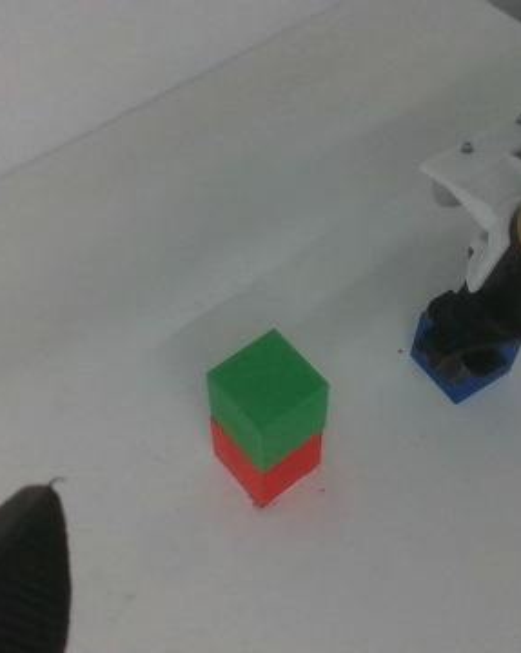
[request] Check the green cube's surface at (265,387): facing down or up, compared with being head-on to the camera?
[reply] Up.
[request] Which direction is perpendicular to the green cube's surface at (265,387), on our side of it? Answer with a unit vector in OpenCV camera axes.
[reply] (-0.06, -0.53, -0.84)
